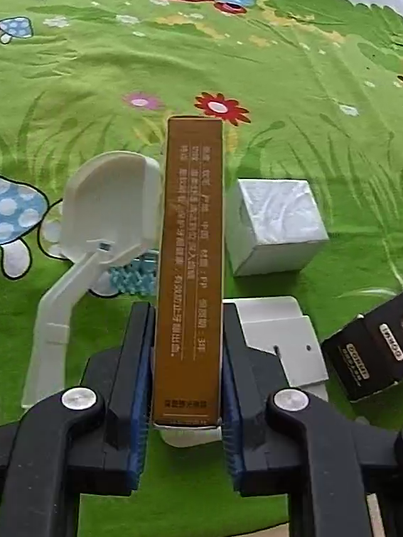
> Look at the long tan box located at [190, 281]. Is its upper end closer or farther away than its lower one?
Farther away
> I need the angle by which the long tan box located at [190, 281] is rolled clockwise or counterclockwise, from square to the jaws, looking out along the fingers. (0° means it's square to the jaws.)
3 degrees CW
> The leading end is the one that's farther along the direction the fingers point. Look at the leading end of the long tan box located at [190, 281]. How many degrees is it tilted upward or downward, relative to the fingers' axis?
51 degrees up
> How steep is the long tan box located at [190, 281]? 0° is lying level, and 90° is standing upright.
14 degrees
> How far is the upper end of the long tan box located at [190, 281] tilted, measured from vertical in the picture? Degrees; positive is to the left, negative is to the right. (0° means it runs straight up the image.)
-2
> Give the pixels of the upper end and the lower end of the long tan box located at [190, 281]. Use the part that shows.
[195, 115] and [185, 446]
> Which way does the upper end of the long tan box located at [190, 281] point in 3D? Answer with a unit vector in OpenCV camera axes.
x=0.02, y=-0.97, z=0.25
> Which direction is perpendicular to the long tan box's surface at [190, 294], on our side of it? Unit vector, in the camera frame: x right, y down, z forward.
x=0.08, y=-0.25, z=-0.96
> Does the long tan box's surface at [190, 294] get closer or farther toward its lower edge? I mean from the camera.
Closer
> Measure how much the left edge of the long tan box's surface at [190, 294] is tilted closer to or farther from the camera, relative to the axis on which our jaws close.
1 degree closer
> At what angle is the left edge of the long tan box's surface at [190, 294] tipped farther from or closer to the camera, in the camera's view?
3 degrees closer
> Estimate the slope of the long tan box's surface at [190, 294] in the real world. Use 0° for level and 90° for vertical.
19 degrees
